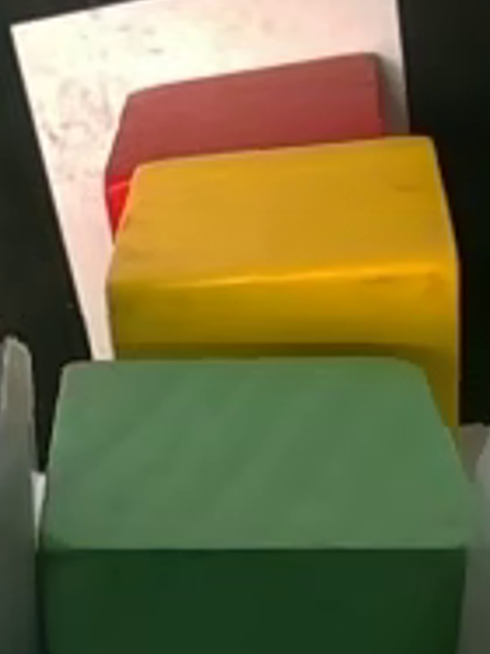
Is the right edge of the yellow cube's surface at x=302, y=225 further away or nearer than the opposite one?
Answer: Nearer
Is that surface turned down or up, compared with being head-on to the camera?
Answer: Up
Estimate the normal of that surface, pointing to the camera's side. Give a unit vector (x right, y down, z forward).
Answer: x=-0.09, y=-0.87, z=-0.48
